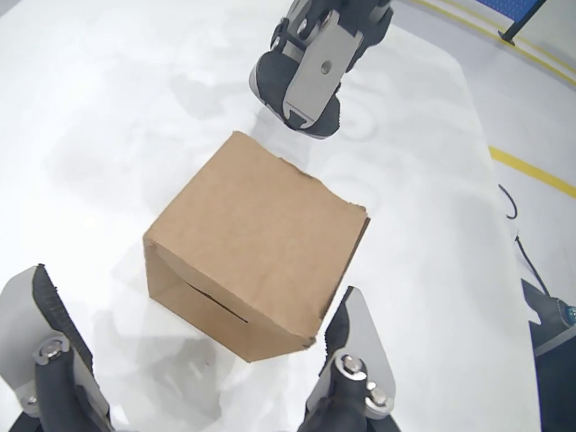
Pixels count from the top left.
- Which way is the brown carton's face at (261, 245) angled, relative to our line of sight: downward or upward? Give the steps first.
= Normal (right, down, forward): [0.41, -0.52, -0.75]
Result: Upward.
